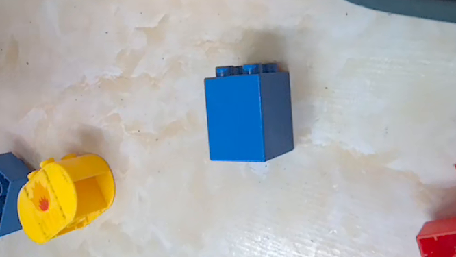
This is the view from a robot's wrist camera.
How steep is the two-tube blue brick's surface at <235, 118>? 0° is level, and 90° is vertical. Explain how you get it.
Normal (right, down, forward): x=-0.54, y=0.13, z=-0.83
Up: x=-0.55, y=0.13, z=-0.83
Result: 1 deg
